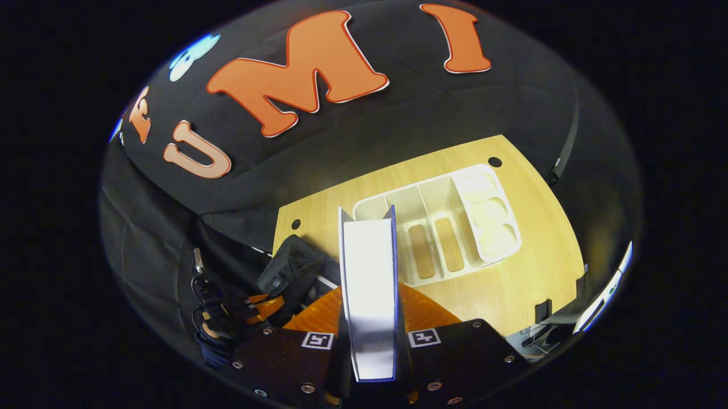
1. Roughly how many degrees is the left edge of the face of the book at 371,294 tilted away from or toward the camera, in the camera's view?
Away by 3 deg.
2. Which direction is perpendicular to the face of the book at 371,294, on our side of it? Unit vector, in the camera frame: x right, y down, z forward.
[-0.09, -0.31, -0.95]
